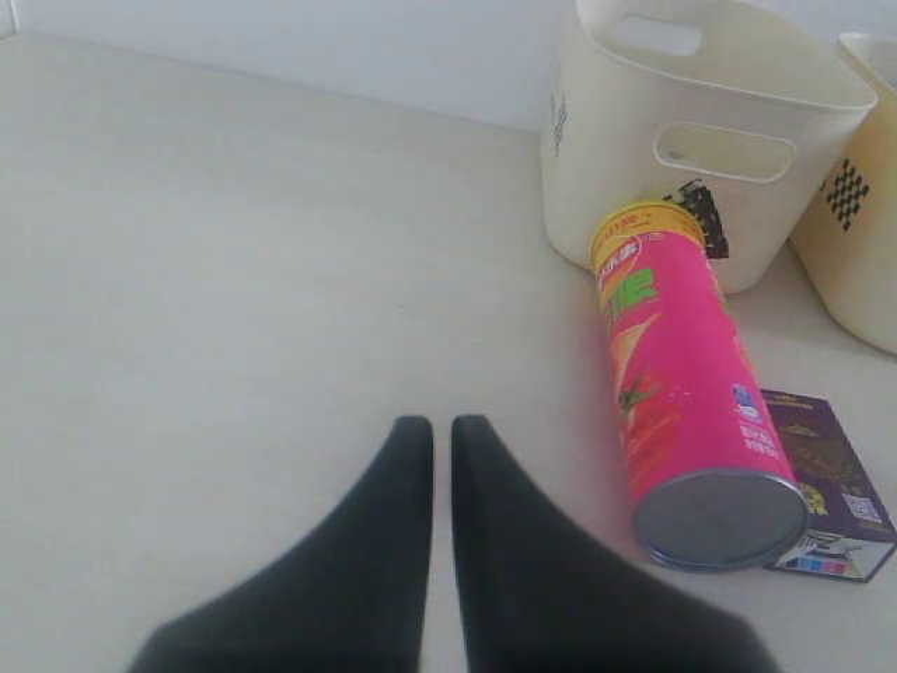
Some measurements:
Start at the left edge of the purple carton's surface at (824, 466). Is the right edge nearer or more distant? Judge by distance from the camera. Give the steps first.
Normal (right, down, forward): [0.16, -0.76, -0.62]
Result: more distant

